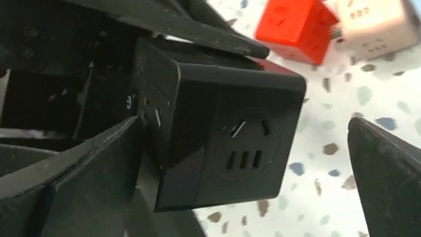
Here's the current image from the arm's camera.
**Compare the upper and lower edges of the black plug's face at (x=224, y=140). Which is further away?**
lower

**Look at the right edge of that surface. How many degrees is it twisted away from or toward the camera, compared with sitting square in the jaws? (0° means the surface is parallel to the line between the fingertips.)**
31° away

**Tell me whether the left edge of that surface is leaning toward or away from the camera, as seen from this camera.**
toward

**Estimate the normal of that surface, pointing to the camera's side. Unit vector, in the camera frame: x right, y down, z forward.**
(0.42, 0.37, -0.83)

